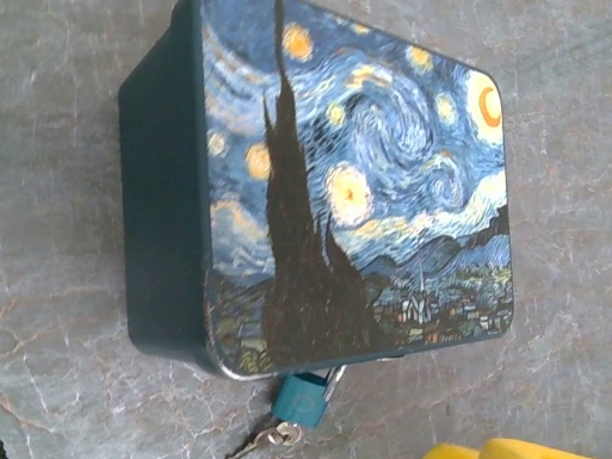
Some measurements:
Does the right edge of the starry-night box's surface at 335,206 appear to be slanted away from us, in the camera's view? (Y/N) Y
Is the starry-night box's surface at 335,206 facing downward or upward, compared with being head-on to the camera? Upward.
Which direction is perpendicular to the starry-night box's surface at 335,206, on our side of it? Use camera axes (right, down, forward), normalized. x=0.66, y=-0.14, z=-0.74
